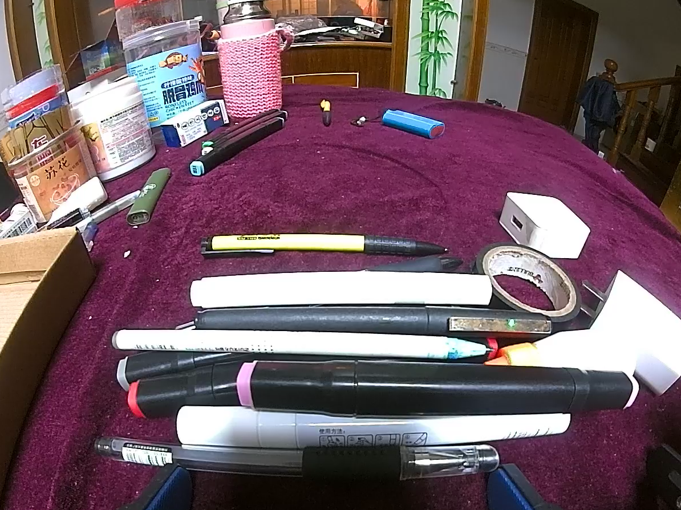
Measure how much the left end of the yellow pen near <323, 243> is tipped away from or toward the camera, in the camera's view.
4 degrees away
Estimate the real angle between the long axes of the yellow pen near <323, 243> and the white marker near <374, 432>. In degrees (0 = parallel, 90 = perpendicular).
2 degrees
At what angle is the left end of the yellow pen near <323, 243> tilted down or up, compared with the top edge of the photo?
1 degree up
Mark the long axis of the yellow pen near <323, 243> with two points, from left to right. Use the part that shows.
<200, 246> and <446, 250>
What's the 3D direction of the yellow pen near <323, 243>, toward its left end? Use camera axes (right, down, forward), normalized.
(-1.00, -0.03, 0.02)
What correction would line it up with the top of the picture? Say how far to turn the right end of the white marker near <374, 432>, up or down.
0 degrees
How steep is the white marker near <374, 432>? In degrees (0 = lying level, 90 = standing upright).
1 degree
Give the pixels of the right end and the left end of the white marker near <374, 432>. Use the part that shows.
<571, 423> and <176, 425>
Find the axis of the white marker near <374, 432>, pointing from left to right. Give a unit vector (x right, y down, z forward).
(1.00, 0.00, -0.02)
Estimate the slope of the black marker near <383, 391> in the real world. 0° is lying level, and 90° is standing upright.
3 degrees
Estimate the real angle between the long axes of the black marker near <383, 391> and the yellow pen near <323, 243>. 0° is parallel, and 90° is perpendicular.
4 degrees
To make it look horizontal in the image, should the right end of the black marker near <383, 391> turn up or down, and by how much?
turn it 1 degree up
